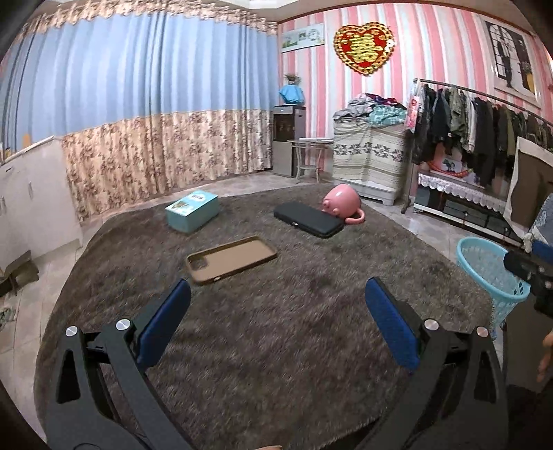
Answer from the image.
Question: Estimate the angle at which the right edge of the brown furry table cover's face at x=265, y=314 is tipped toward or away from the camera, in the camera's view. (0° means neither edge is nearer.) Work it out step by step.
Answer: Normal (right, down, forward): (0.00, -0.89, -0.45)
Result: Toward by 2 degrees.

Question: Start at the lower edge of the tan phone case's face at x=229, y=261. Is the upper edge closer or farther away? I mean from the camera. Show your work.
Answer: Normal (right, down, forward): (0.00, -0.89, -0.45)
Result: Farther away.

